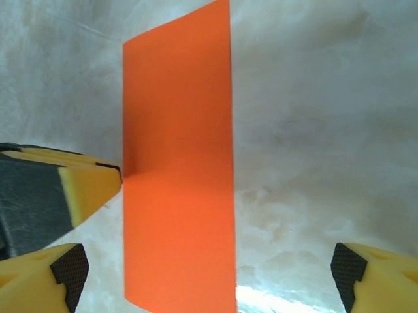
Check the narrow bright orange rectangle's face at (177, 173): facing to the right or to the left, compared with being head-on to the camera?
to the left

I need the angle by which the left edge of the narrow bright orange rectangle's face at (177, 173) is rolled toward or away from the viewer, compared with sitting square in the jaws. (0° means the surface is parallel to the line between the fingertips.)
away from the viewer by 37 degrees

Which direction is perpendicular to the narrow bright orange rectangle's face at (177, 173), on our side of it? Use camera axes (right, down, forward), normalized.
[-0.60, -0.02, -0.80]

